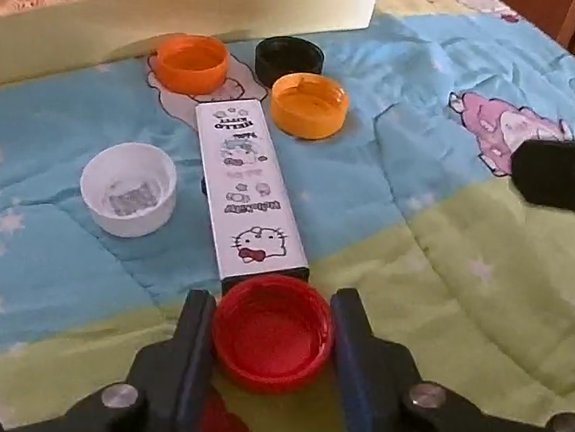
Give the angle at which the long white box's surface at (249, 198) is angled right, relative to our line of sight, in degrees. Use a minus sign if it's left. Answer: 2
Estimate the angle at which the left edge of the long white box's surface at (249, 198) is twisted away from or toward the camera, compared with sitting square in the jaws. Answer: Toward by 3°.
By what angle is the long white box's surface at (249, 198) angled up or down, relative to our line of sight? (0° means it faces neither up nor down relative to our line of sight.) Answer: Up by 41°.
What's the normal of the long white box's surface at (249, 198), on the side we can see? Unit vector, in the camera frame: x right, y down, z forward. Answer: (0.09, -0.63, -0.77)
